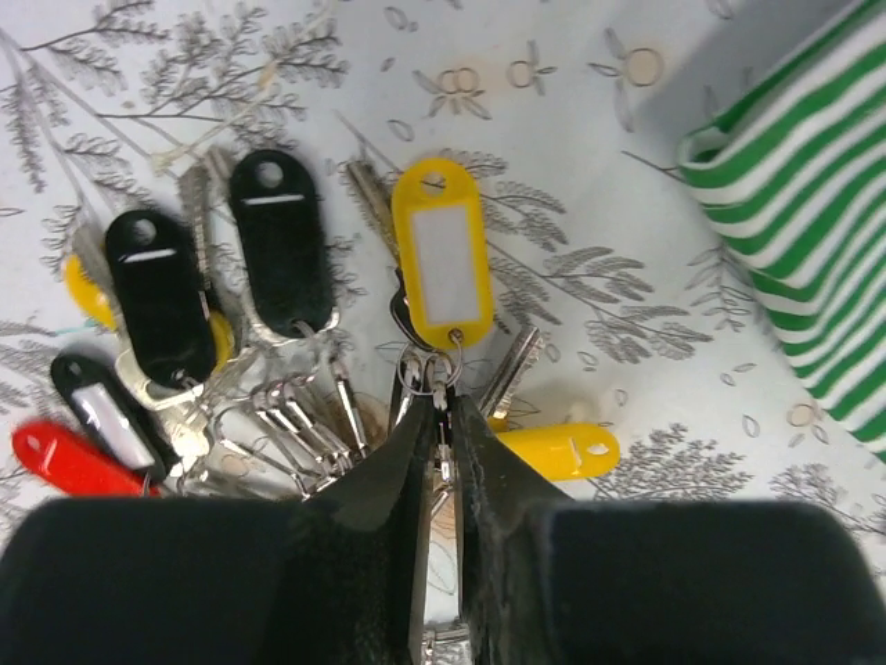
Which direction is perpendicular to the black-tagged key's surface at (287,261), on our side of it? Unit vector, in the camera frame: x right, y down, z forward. (-0.01, 0.35, -0.94)
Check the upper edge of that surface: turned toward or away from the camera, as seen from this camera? Toward the camera.
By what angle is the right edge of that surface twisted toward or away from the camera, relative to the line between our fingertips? Away from the camera by 1 degree.
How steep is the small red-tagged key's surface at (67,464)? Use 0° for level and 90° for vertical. 8 degrees.
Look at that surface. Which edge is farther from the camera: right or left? The left edge.
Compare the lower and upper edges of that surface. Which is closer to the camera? The upper edge.
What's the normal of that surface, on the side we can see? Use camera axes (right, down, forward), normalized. (-0.07, 0.25, -0.97)
